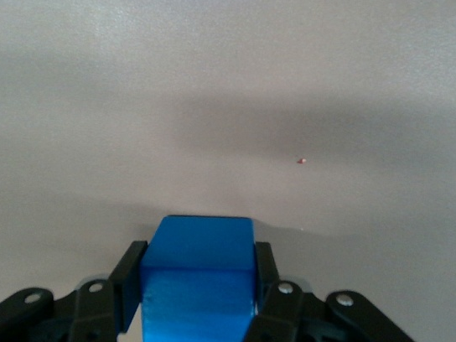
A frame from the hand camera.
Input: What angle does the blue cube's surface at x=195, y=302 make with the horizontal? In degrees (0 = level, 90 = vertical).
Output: 5 deg
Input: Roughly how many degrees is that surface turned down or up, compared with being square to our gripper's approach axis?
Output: 2 deg down
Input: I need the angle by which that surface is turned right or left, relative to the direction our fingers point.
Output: 2 deg left
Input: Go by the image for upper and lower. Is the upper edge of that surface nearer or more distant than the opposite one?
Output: nearer
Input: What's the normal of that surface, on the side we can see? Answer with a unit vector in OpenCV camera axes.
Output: [-0.02, 0.23, -0.97]
